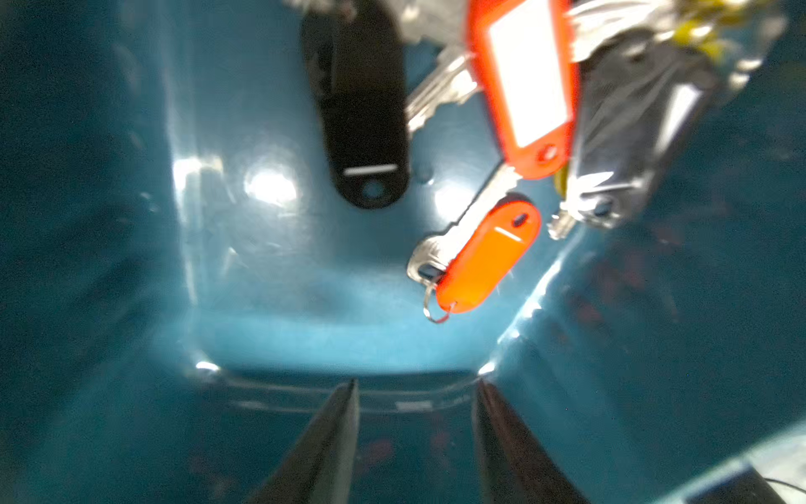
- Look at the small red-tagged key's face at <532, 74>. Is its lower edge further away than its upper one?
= yes
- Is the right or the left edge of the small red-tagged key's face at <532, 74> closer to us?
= the left edge
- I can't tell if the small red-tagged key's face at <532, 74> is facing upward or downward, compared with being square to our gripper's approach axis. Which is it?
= downward
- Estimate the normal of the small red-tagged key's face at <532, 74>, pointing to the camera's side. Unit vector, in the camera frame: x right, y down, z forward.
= x=0.13, y=0.59, z=-0.80
